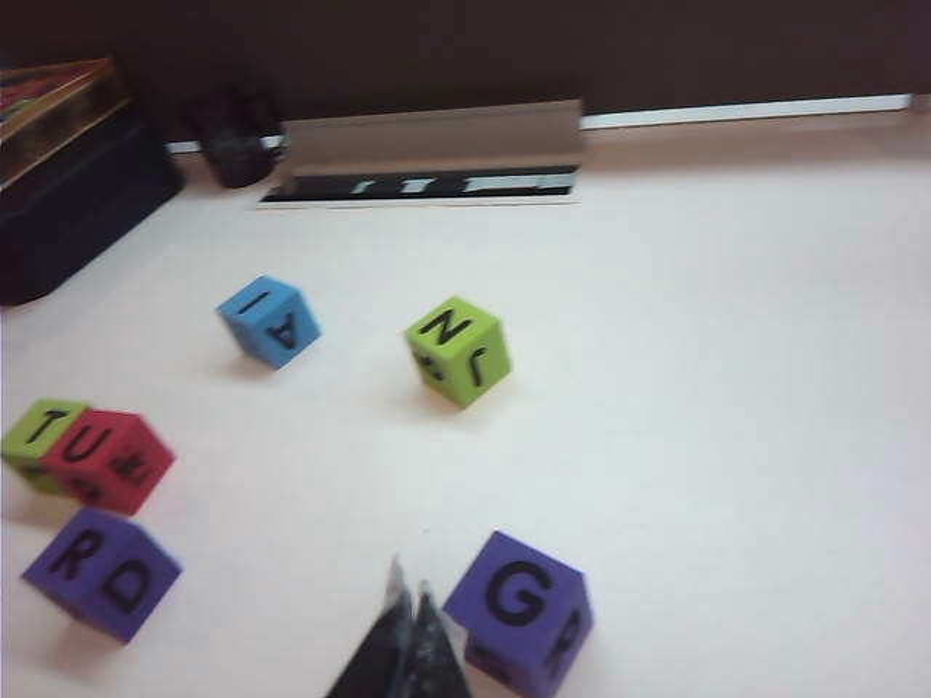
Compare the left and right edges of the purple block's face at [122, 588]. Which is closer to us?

The left edge

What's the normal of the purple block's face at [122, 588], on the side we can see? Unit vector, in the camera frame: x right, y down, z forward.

(0.88, 0.10, -0.46)

